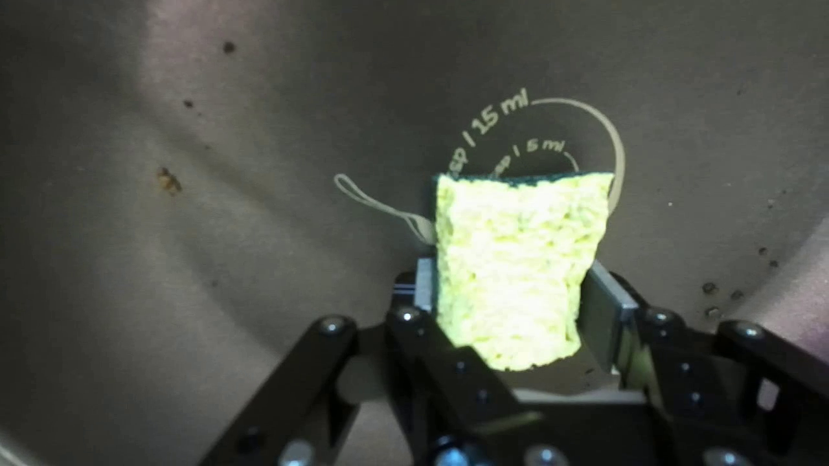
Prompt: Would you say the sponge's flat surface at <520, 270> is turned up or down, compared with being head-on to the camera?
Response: down

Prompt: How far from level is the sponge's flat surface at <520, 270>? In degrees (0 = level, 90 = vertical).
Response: 14 deg

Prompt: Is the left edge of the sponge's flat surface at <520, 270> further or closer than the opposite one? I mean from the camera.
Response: closer

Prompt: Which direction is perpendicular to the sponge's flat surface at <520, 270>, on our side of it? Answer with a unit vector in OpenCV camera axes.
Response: (0.10, 0.30, -0.95)

